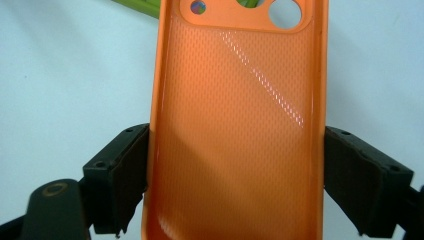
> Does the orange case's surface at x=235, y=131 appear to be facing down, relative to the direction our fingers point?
no
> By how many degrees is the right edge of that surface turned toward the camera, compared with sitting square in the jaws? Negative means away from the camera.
1
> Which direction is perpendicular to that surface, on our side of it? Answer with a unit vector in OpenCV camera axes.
(-0.01, -0.09, -1.00)
